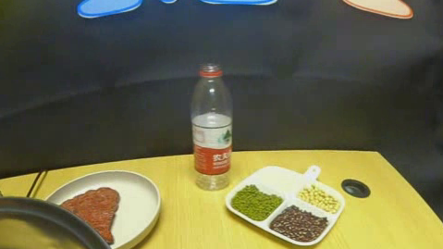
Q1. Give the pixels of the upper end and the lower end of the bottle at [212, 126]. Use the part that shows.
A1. [209, 64] and [213, 189]

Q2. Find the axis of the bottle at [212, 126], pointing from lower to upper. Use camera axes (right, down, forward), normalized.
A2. [0.00, -0.97, -0.22]

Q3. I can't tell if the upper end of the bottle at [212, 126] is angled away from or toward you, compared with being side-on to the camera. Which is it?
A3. toward me

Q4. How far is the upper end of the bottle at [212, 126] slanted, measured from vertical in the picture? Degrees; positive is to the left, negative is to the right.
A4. 2

